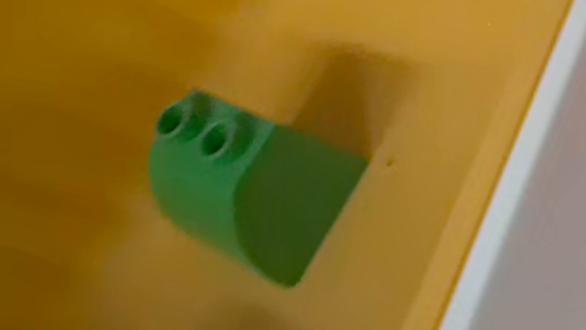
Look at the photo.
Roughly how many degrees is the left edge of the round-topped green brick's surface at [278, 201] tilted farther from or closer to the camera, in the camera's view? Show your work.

Normal (right, down, forward): [0.56, 0.32, -0.76]
Result: 36° closer

